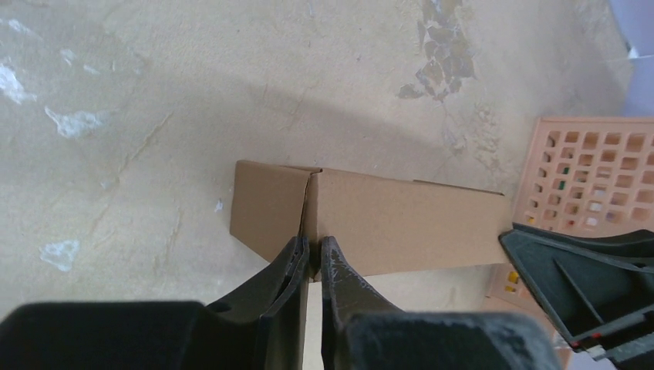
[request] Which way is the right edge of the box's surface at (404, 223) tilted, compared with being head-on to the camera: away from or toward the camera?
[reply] Away
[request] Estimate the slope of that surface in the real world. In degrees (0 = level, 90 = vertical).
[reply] 12 deg
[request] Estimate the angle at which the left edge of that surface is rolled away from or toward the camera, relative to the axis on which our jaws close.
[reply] 35 deg toward
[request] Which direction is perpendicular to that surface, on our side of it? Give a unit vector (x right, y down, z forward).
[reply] (0.57, -0.05, -0.82)
